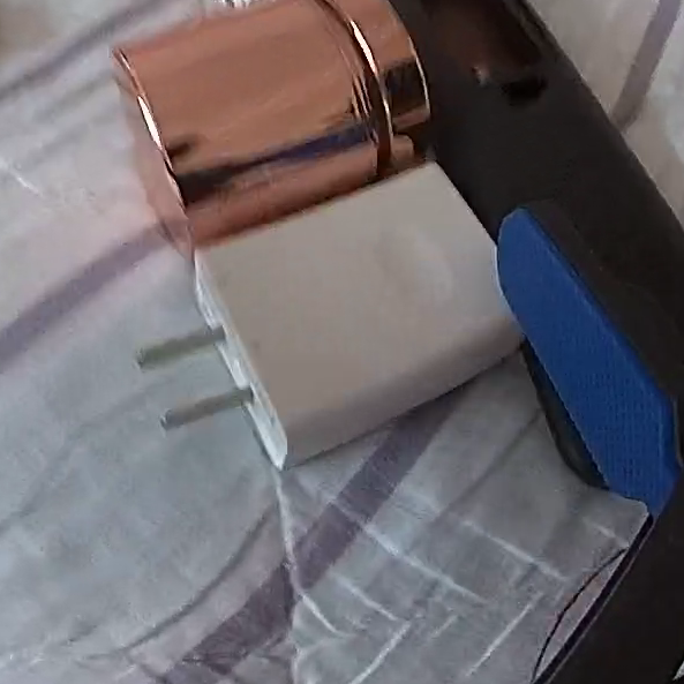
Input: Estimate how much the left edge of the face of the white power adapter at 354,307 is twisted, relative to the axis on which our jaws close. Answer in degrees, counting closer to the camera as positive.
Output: -6
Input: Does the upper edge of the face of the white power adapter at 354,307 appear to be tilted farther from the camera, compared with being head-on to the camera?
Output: Yes.
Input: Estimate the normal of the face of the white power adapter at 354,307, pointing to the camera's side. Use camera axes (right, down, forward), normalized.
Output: (0.07, -0.39, -0.92)
